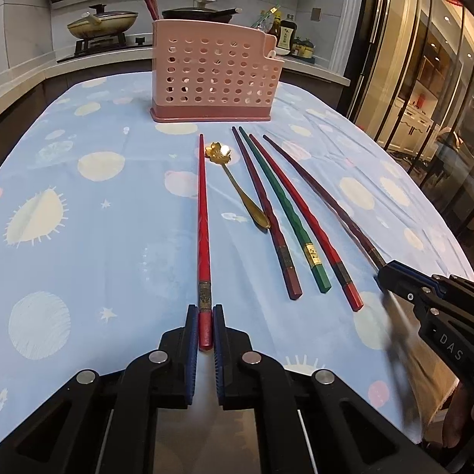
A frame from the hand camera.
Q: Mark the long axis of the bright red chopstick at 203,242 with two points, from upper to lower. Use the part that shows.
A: 201,133 and 206,351
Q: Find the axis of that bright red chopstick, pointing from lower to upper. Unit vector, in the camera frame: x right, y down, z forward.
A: [-0.10, -0.76, 0.64]
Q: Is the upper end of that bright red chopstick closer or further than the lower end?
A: Further.
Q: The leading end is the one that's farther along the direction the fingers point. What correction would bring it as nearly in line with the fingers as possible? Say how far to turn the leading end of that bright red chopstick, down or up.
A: Turn it 38° down.
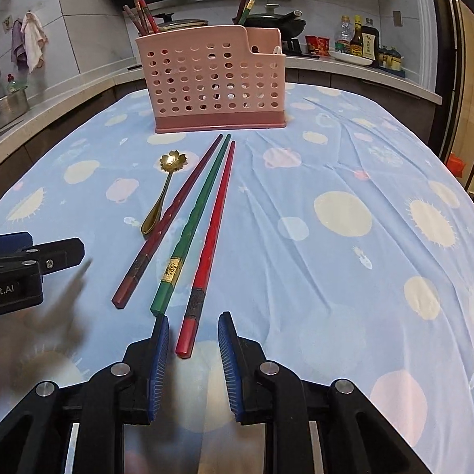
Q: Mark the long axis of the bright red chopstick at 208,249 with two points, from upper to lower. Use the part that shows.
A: 233,140 and 182,358
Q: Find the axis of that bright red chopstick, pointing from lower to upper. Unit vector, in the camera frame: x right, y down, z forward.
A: [0.10, -0.70, 0.71]
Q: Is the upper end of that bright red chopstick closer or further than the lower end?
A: Further.
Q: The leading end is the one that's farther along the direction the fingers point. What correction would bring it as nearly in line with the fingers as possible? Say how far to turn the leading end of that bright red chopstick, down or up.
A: Turn it 36° down.
